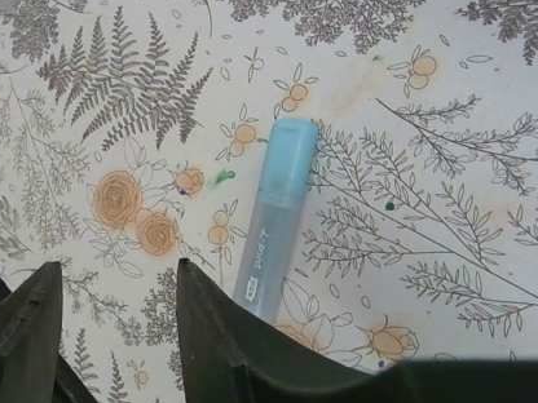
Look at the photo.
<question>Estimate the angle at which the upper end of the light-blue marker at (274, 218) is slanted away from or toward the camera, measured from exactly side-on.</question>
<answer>3° toward the camera</answer>
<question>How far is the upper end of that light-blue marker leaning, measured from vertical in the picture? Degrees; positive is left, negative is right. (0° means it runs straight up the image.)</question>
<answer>-13</answer>
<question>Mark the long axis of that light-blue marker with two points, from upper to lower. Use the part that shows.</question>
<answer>(296, 118) and (252, 317)</answer>
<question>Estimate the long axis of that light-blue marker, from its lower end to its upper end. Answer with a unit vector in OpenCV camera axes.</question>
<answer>[0.21, -0.98, -0.01]</answer>
